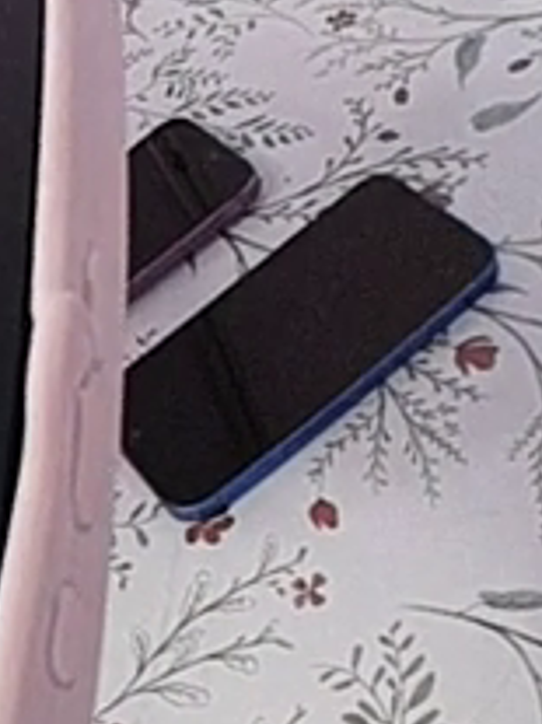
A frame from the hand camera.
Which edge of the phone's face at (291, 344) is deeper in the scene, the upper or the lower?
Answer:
the upper edge
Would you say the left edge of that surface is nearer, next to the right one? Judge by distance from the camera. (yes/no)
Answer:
no
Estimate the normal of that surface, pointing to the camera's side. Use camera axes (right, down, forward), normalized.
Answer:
[-0.27, -0.64, -0.72]
